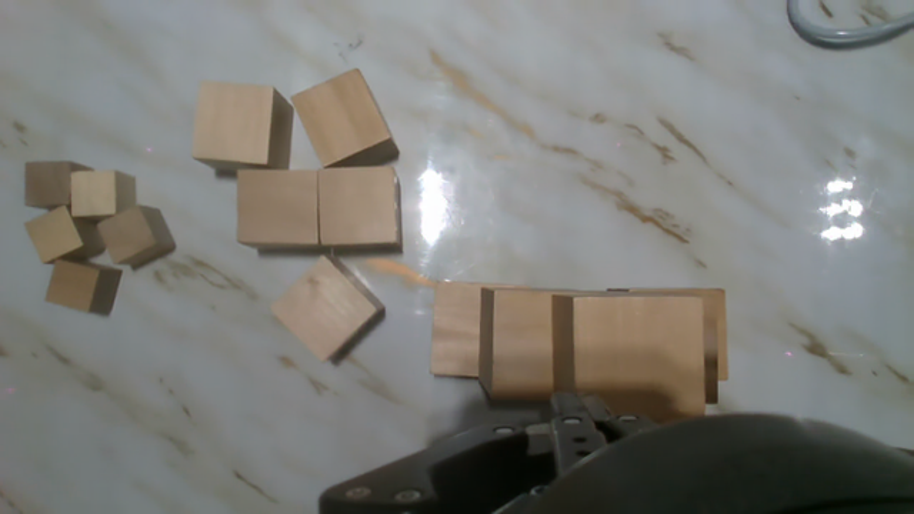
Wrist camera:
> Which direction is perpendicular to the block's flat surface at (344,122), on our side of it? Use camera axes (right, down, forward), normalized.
(-0.01, -0.05, -1.00)
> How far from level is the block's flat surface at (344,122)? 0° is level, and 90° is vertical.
2 deg
